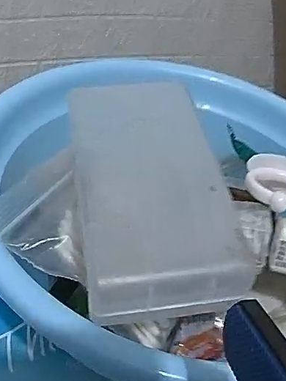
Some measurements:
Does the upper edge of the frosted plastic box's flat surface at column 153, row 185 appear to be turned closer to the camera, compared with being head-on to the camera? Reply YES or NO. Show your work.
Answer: Normal (right, down, forward): (0.08, -0.64, -0.77)
Result: NO
